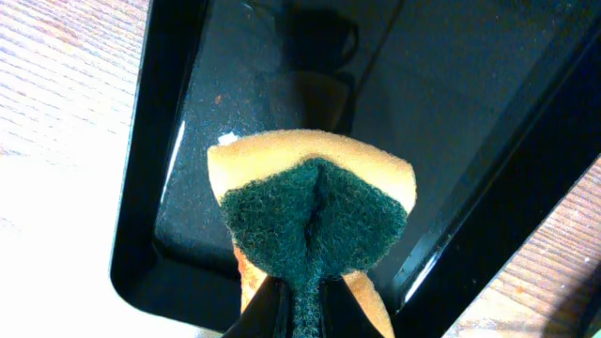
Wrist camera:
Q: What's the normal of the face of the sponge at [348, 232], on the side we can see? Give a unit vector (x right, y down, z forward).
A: [0.06, 0.06, -1.00]
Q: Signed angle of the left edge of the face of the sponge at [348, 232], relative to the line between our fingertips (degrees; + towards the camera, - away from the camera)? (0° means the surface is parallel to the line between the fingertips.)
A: 4
